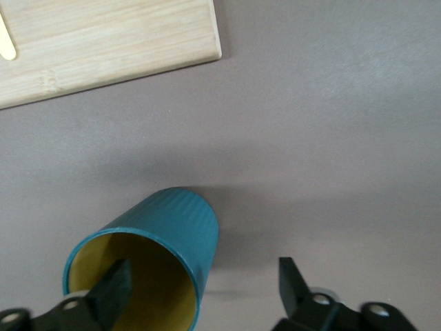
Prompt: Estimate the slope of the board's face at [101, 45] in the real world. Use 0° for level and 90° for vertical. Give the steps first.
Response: Normal (right, down, forward): x=-0.07, y=0.23, z=-0.97
Up: x=-0.12, y=0.17, z=-0.98
Result: 4 degrees

